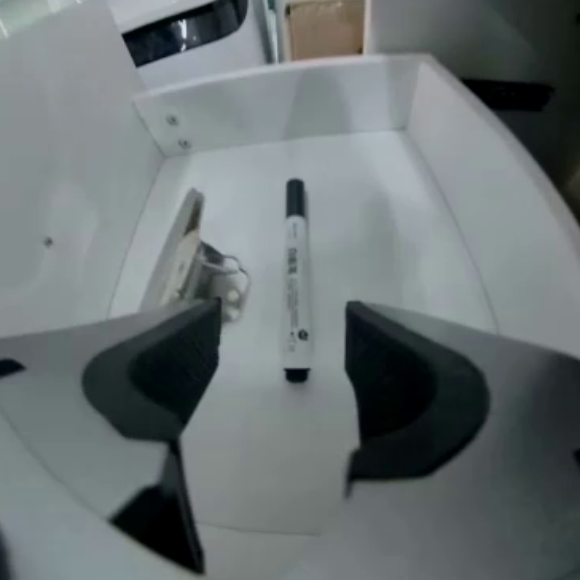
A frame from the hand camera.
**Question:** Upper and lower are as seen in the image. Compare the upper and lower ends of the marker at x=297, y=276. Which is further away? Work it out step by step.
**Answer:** Ends: upper x=295, y=179; lower x=298, y=381
Axis, lower to upper (right, down, forward): (0.00, -0.99, 0.17)
Result: Upper

